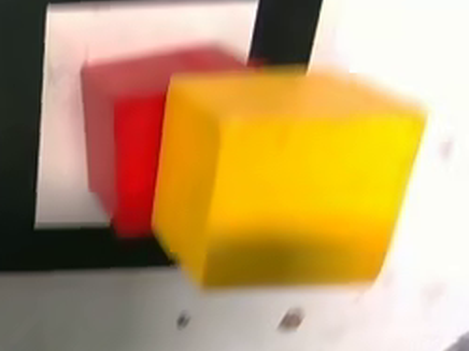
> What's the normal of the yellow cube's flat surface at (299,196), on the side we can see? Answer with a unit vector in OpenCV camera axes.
[0.35, 0.36, -0.86]
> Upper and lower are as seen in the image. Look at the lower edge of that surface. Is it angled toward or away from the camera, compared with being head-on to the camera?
Away.
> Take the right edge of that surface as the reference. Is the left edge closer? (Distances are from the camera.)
Yes.
